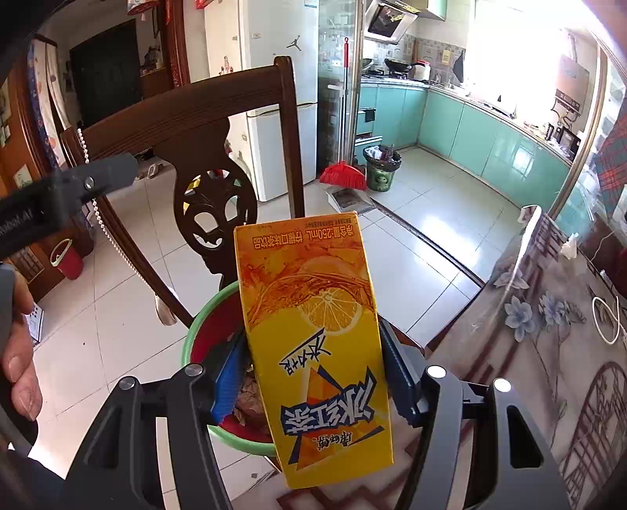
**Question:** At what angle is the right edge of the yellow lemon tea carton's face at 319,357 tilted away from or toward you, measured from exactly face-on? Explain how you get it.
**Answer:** Normal (right, down, forward): [0.05, -0.25, -0.97]
Result: 4 degrees away from me

